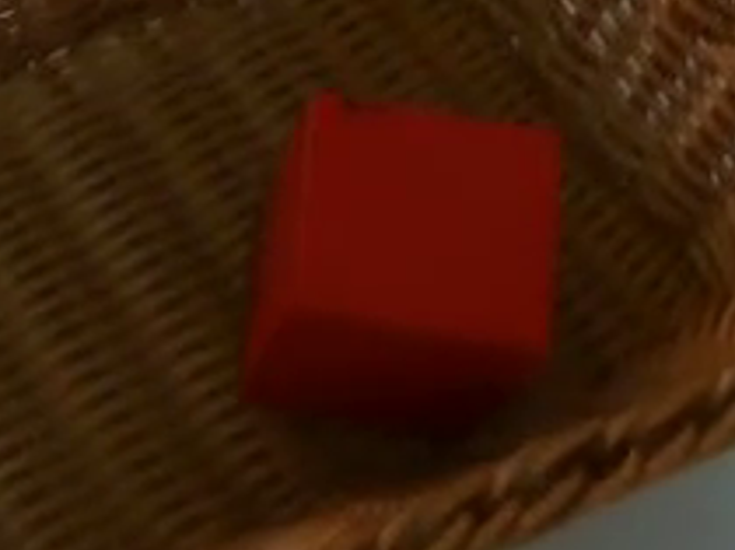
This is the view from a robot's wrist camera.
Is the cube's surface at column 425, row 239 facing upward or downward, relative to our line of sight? up
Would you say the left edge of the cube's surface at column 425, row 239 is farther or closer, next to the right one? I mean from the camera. closer
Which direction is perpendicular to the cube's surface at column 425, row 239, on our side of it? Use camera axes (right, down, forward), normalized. x=0.23, y=-0.46, z=-0.86
